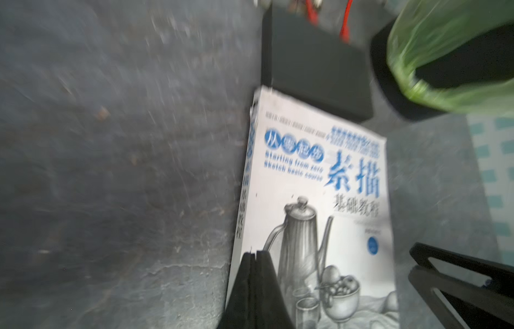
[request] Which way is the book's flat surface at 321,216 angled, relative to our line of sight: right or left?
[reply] Right.
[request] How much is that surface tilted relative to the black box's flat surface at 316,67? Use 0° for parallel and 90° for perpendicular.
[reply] 2°.
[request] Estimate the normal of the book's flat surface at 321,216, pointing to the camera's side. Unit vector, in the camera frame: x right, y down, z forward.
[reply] (0.47, -0.16, -0.87)
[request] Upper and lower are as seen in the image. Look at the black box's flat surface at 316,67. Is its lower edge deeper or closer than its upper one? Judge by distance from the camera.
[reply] Closer.
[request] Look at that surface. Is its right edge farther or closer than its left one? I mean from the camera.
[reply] Farther.
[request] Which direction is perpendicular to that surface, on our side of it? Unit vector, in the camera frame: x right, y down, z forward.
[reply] (0.44, -0.14, -0.89)
